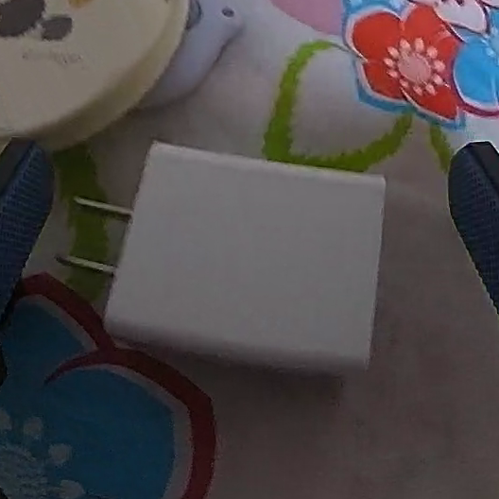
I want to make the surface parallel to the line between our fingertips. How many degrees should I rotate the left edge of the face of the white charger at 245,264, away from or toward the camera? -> turn it toward the camera by 1°
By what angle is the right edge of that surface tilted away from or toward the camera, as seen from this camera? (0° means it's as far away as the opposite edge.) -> toward the camera by 1°
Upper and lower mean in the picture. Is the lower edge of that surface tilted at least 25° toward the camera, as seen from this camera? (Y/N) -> N
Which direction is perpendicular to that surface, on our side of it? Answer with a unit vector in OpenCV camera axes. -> (-0.01, -0.27, -0.96)
